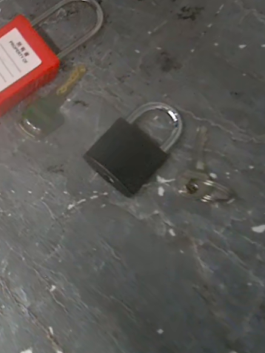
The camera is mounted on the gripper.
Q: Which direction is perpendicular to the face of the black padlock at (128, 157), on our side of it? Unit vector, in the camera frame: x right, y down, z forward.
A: [0.26, -0.21, -0.94]
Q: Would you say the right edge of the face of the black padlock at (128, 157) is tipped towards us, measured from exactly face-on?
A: no
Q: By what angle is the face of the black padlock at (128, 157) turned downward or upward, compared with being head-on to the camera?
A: upward by 15°
